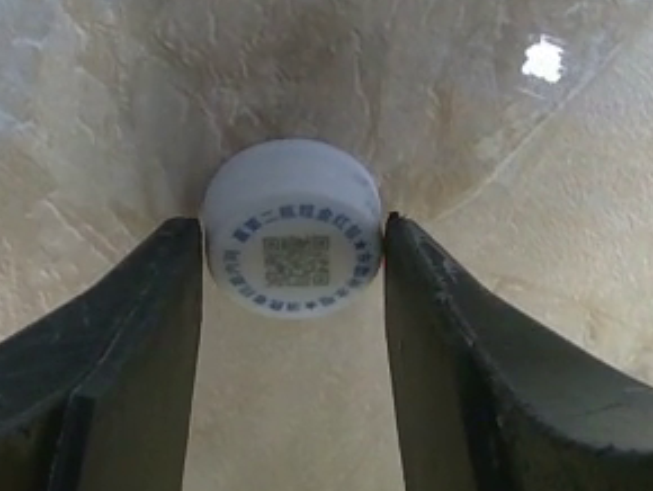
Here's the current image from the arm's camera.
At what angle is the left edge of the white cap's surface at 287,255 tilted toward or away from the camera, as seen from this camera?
Toward by 3 degrees.
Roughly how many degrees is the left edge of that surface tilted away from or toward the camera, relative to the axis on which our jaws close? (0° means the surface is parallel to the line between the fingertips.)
Toward by 3 degrees.
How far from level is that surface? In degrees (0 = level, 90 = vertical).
3 degrees.
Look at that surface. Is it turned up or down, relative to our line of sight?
Down.
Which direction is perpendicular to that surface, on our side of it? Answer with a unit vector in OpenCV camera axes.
[0.08, 0.64, -0.77]
